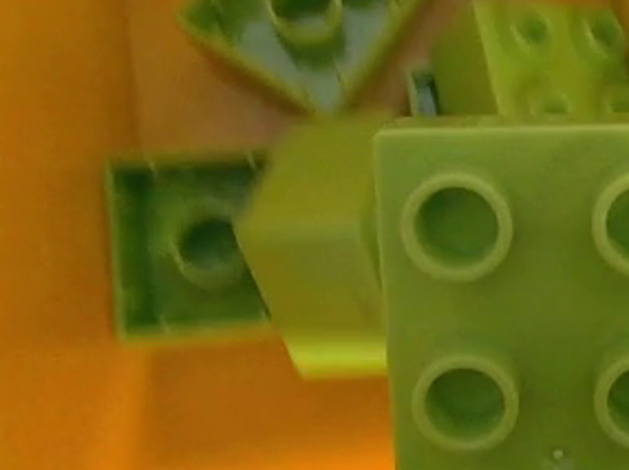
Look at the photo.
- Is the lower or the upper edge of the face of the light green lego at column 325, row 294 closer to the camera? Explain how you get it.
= Normal (right, down, forward): [-0.29, 0.59, -0.75]
Result: The upper edge.
